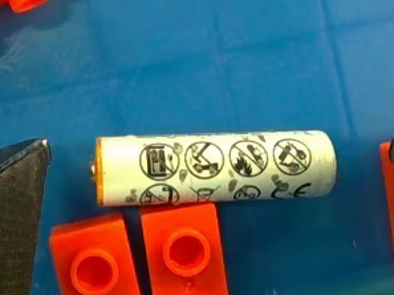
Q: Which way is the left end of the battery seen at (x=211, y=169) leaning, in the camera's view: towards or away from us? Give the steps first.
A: Ends: left (x=92, y=173); right (x=336, y=164)
Axis, right to left (right, down, forward): x=-0.96, y=0.03, z=-0.26
Result: towards
